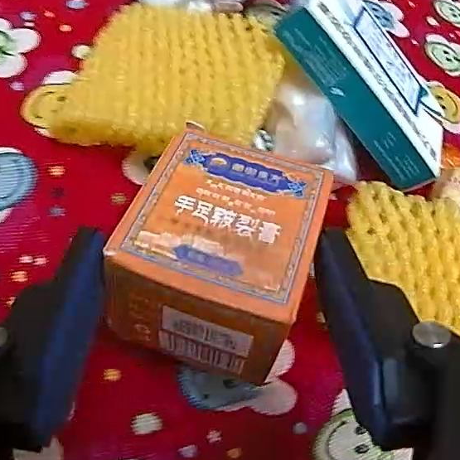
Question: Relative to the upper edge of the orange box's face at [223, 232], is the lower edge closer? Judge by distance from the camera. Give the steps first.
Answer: Normal (right, down, forward): (0.11, -0.51, -0.86)
Result: Yes

